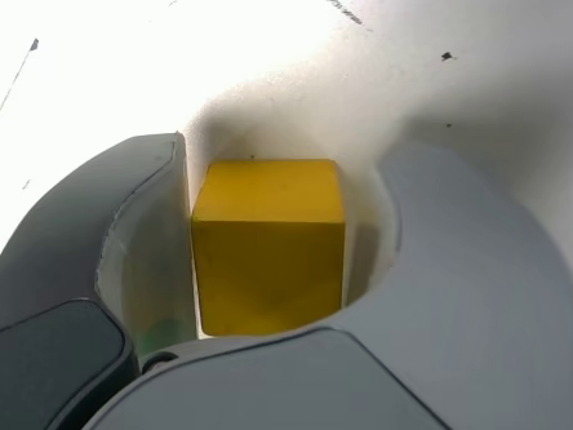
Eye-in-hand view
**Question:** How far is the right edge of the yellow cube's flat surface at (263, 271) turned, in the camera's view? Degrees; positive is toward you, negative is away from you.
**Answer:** 3

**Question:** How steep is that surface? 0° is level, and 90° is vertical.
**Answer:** 7°.

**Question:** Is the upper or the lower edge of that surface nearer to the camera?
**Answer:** The upper edge.

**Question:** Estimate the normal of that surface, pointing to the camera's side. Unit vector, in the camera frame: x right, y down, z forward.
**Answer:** (0.00, 0.39, -0.92)

